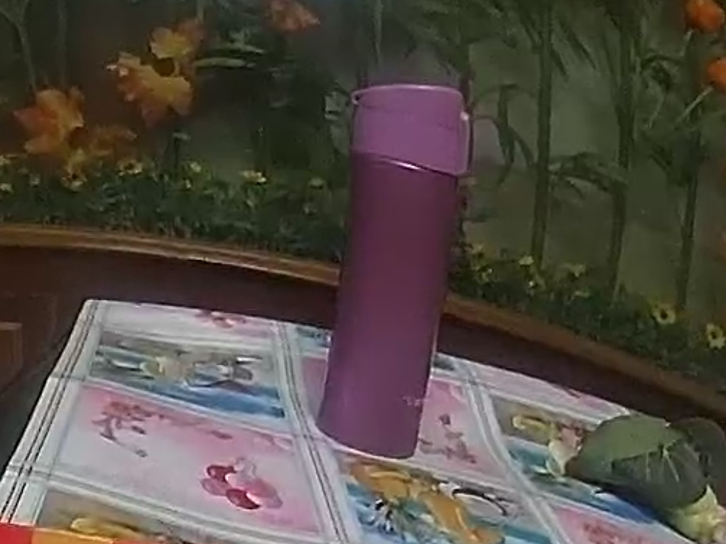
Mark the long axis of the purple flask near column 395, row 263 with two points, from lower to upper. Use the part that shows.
column 362, row 453 and column 412, row 74

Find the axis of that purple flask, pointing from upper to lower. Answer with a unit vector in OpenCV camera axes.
(-0.19, 0.97, 0.13)

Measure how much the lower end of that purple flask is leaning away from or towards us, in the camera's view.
away by 6°

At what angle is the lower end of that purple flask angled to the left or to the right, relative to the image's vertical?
left by 7°

